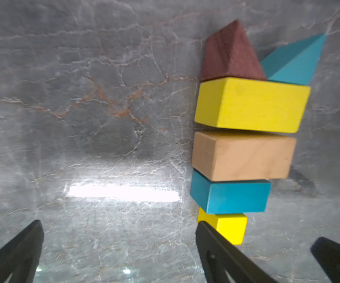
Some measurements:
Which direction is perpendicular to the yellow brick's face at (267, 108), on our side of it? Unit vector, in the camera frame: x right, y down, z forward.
[0.35, 0.32, -0.88]
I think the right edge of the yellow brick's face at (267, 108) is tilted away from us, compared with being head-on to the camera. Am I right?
yes
